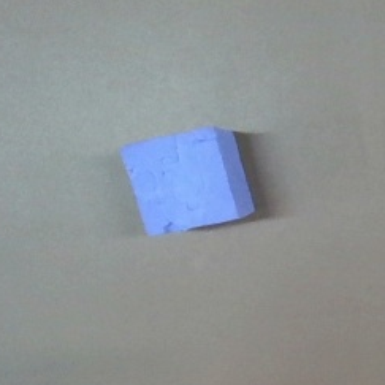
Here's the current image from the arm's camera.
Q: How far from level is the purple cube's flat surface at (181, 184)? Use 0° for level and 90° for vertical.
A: 1°.
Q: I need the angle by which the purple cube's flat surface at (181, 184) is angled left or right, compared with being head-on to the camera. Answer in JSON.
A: {"direction": "left", "degrees": 17}
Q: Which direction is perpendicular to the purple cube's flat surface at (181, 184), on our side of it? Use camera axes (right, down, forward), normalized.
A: (-0.27, 0.06, -0.96)
